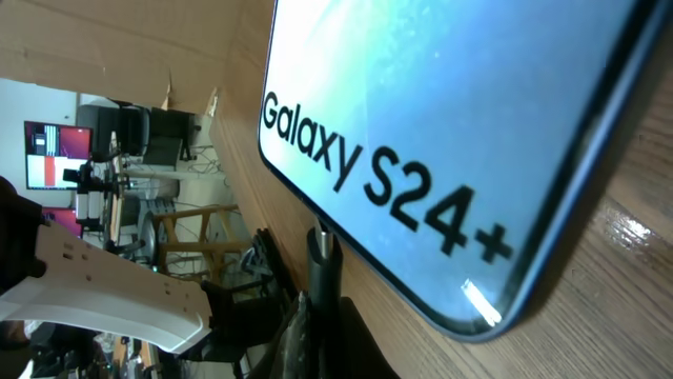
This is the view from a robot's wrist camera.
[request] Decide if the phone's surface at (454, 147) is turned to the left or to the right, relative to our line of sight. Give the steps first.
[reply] Normal (right, down, forward): [-0.81, -0.03, -0.59]
Result: to the left
